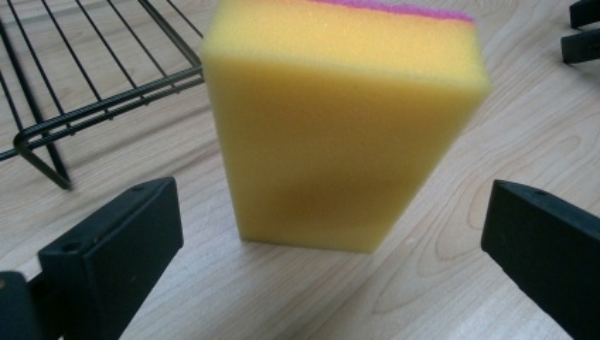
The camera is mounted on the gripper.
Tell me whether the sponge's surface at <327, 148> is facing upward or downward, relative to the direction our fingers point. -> Downward
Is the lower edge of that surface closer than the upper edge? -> No
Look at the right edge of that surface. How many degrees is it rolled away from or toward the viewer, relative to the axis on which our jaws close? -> 5 degrees toward the viewer
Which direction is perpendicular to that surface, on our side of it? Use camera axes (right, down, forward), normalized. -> x=-0.08, y=0.81, z=-0.58
